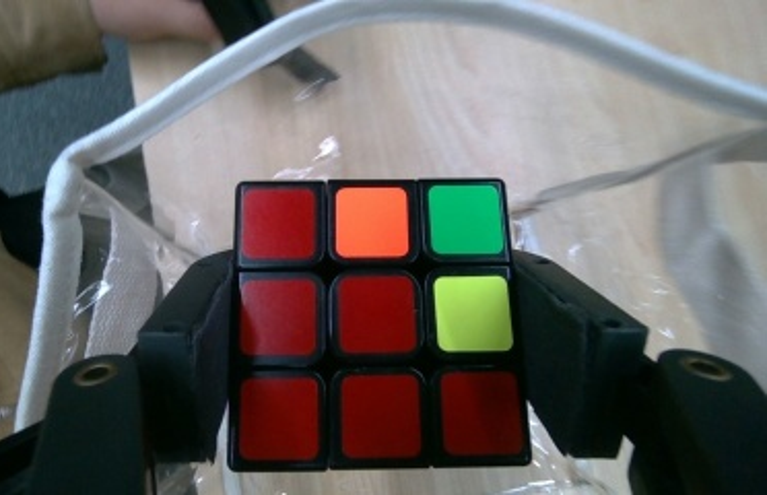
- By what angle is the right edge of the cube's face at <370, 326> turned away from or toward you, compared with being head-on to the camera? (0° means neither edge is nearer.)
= 4° away from me
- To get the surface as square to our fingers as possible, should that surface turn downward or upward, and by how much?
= Turn it 31° downward
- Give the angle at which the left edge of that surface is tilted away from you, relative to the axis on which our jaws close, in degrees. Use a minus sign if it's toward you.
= 1
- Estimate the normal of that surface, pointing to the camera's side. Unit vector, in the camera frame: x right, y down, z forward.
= [0.10, -0.22, -0.97]
